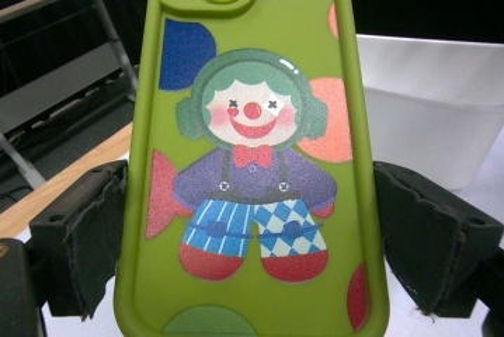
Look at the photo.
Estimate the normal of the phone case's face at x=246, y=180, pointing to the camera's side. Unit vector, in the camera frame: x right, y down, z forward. x=0.10, y=-0.28, z=-0.96
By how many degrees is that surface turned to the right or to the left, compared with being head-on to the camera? right by 5 degrees
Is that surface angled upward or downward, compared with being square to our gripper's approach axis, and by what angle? up by 34 degrees
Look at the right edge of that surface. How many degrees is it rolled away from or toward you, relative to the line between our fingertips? 0 degrees
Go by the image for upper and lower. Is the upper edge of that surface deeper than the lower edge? yes
